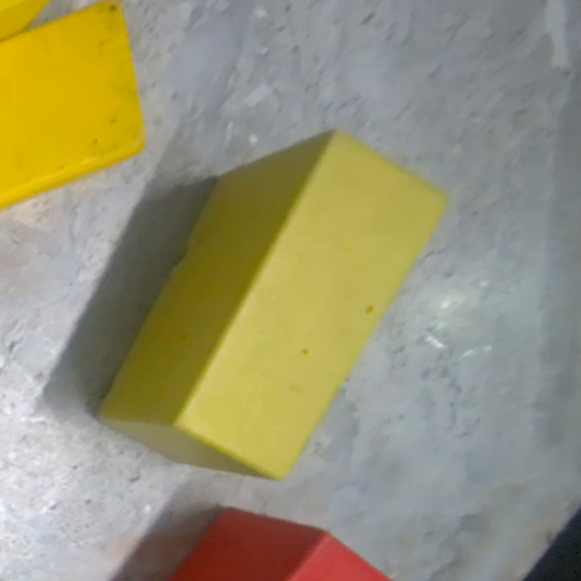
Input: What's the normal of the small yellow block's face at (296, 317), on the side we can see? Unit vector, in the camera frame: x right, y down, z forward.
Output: (0.68, -0.03, -0.73)
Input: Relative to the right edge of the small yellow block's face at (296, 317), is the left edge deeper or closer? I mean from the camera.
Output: Closer.
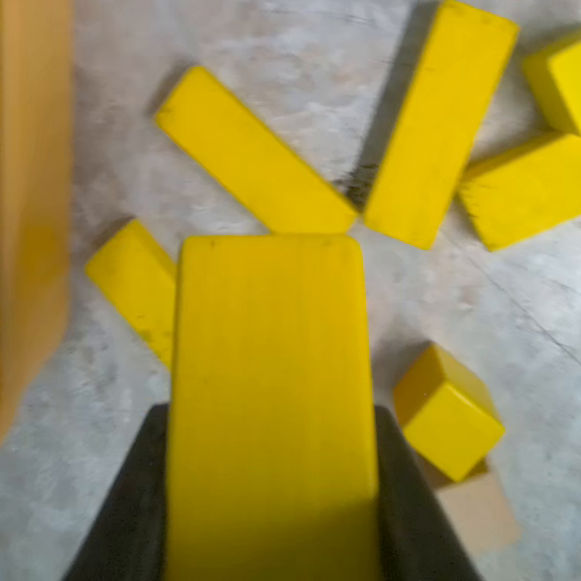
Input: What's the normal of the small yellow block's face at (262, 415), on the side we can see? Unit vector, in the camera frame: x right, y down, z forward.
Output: (0.00, -0.03, -1.00)
